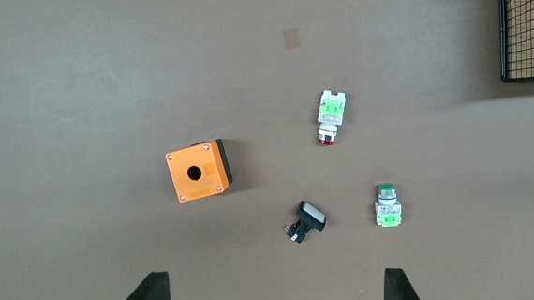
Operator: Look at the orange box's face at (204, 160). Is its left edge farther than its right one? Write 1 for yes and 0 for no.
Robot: 1
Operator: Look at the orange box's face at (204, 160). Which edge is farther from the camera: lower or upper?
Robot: Lower.
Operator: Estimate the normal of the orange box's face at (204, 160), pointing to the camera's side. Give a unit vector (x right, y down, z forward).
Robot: [-0.15, 0.13, -0.98]
